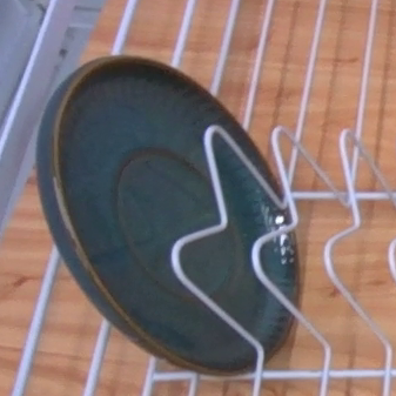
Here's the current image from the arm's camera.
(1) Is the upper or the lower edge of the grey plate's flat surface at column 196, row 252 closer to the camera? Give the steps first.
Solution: Normal (right, down, forward): x=0.69, y=-0.30, z=-0.66
Result: Lower
